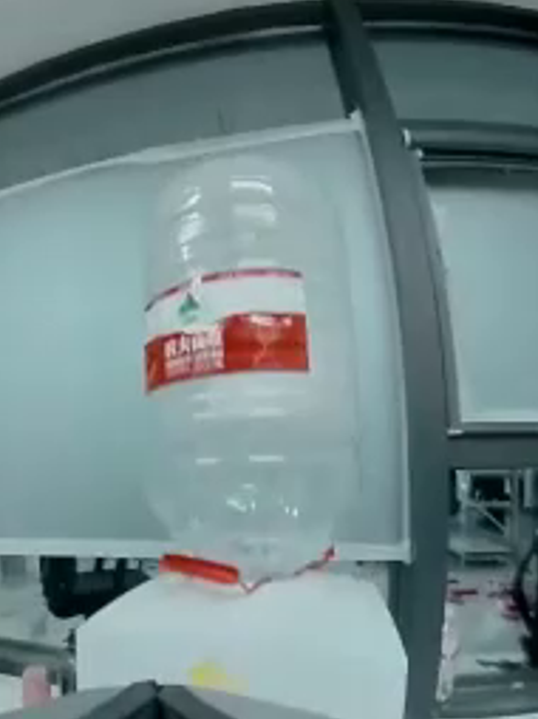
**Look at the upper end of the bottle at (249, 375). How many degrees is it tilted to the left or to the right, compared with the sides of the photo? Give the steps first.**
Ends: upper (245, 153); lower (242, 582)
Result: 0°.

